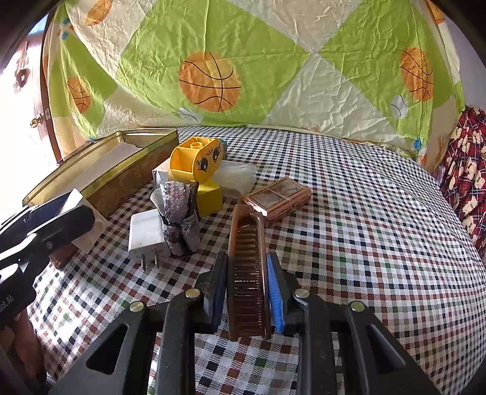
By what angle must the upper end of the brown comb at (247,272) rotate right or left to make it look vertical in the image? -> Turn it 1 degree right
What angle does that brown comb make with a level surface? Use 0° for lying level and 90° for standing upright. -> 11 degrees
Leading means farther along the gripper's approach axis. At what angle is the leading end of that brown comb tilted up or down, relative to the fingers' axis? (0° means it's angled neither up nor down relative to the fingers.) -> 36 degrees up
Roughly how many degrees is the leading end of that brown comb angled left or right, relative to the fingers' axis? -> 1 degree left
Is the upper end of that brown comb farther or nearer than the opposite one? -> Farther
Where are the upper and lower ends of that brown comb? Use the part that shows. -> (246,203) and (249,340)
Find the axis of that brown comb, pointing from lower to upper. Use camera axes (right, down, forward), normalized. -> x=-0.01, y=-0.74, z=0.68
